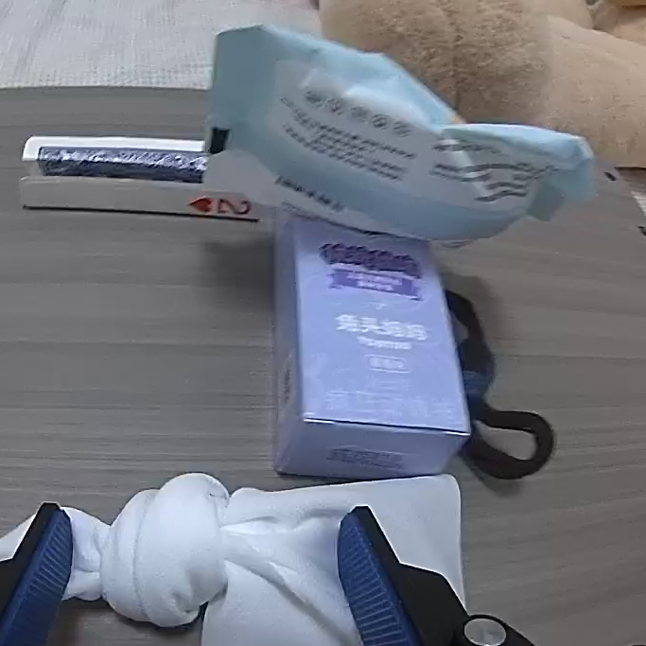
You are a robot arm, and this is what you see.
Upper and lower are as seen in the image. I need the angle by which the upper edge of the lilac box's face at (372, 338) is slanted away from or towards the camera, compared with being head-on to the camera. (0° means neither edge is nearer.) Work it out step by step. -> Normal (right, down, forward): (0.25, -0.60, -0.76)
Result: 37° away.
